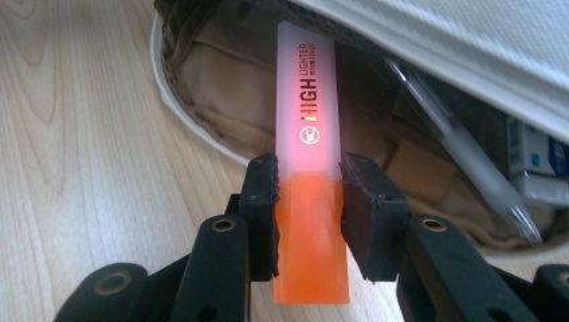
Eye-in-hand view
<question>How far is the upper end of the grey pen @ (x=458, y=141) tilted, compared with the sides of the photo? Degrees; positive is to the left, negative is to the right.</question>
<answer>38</answer>
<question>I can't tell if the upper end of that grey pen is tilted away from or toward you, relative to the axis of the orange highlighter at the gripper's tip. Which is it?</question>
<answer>Toward.</answer>
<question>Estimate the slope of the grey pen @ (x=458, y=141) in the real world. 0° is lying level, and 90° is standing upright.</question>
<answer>3 degrees.</answer>
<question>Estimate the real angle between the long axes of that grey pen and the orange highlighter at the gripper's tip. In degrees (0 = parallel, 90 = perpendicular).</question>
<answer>32 degrees.</answer>
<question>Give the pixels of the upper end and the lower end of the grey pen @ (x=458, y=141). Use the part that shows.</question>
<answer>(x=391, y=57) and (x=538, y=243)</answer>
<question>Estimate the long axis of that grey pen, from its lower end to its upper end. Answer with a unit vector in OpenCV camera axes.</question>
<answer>[-0.51, -0.83, 0.22]</answer>
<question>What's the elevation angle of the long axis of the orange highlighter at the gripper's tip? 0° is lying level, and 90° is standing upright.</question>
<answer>1 degree.</answer>
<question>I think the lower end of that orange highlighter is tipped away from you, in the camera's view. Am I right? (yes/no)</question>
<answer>No.</answer>
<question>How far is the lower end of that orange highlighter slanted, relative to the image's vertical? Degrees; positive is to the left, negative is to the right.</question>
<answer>-1</answer>
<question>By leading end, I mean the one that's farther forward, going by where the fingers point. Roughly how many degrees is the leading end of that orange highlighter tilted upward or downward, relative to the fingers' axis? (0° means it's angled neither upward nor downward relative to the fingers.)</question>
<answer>Up by 52 degrees.</answer>
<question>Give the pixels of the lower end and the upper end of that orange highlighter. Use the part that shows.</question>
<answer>(x=311, y=303) and (x=307, y=20)</answer>
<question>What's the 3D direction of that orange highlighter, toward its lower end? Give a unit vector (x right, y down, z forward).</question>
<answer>[-0.02, 0.94, -0.34]</answer>
